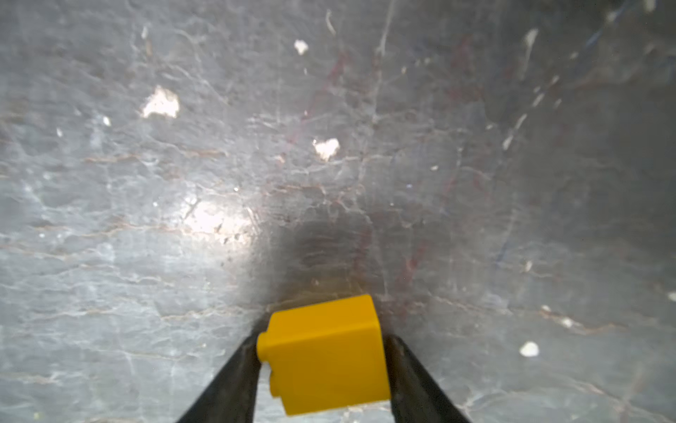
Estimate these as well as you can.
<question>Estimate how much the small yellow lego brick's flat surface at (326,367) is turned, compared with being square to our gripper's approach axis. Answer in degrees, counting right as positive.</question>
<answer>-1</answer>
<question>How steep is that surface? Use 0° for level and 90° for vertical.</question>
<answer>6 deg</answer>
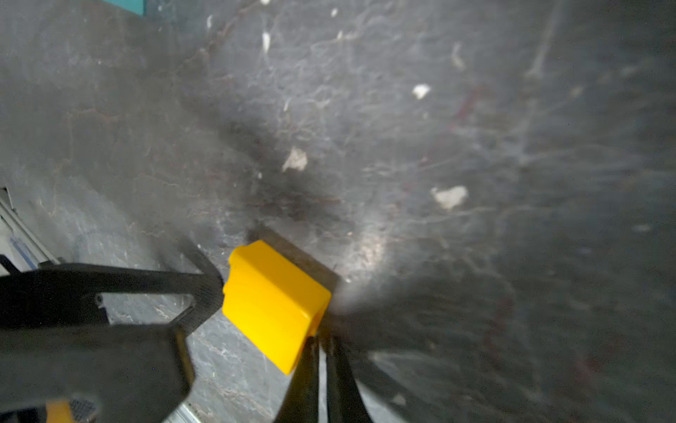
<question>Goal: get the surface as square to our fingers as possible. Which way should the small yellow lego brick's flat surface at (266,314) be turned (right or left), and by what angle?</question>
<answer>turn it right by 29 deg</answer>
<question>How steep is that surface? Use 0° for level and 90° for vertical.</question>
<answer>7 deg</answer>
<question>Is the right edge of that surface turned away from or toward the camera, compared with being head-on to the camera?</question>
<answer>toward</answer>
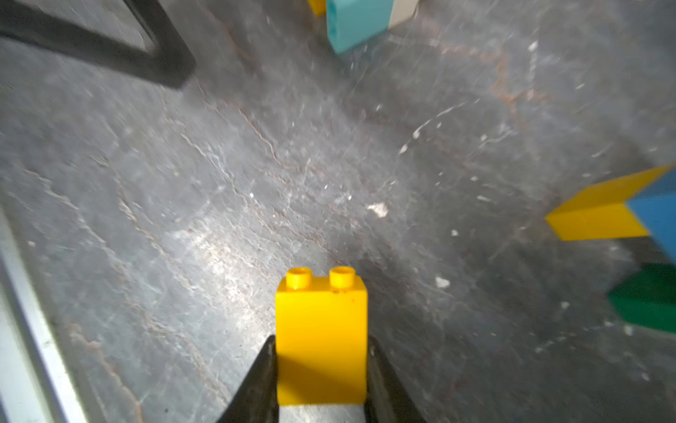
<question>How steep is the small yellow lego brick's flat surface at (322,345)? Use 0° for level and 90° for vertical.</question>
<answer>11 deg</answer>
